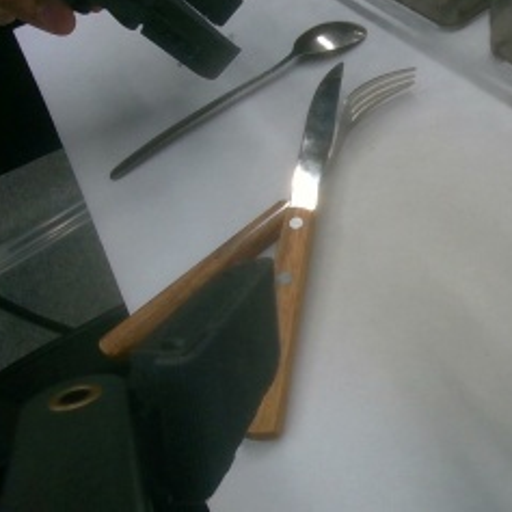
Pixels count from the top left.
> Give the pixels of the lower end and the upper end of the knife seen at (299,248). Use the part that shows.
(271,439) and (327,60)
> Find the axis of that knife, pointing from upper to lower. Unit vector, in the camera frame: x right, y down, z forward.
(-0.17, 0.86, -0.49)
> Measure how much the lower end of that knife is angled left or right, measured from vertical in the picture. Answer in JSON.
{"direction": "left", "degrees": 9}
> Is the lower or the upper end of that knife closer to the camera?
lower
